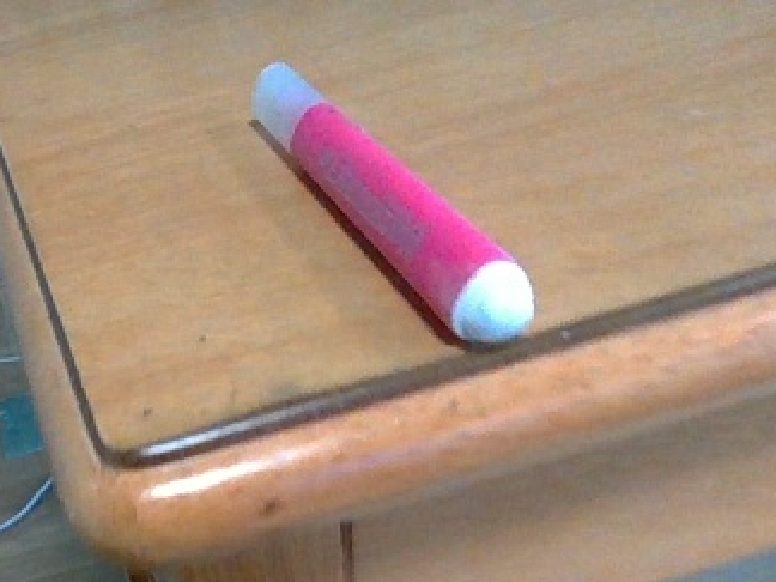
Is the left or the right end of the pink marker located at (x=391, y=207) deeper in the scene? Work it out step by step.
Ends: right (x=521, y=335); left (x=257, y=77)
Axis, left to right (right, down, forward): (0.40, 0.45, -0.80)
Result: the left end

